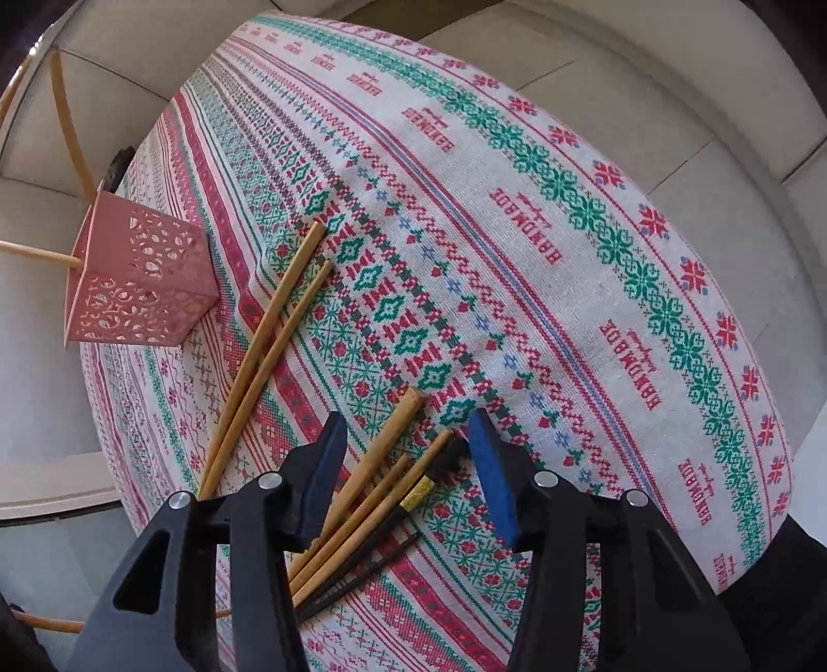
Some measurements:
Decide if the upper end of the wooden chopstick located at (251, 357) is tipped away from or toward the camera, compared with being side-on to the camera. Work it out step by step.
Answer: Ends: upper (322, 224); lower (199, 498)
Axis, lower to upper (right, down, forward): [0.54, -0.83, -0.14]
Result: Toward the camera
